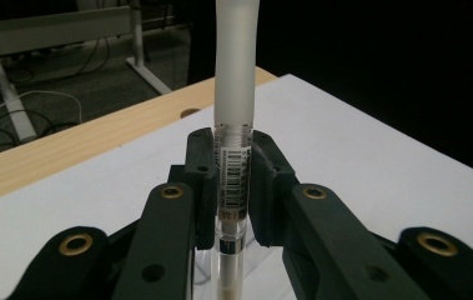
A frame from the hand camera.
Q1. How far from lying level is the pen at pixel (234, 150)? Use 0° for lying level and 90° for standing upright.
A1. 59°.

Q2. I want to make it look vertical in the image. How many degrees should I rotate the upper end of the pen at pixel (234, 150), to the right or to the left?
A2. Turn it to the left by 2°.

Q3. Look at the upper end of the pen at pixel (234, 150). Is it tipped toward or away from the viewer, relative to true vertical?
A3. Away from the viewer.

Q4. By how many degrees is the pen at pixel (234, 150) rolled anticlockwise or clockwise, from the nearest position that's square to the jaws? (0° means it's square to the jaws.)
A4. Clockwise by 1°.

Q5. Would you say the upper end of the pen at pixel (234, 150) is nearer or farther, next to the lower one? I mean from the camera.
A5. Nearer.

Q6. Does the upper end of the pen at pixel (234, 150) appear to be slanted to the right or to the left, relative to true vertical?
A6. To the left.

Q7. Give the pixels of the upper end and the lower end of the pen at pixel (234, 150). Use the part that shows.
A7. (239, 0) and (228, 299)

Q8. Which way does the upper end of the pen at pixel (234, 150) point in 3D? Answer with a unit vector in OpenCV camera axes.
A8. x=0.04, y=-0.97, z=-0.22

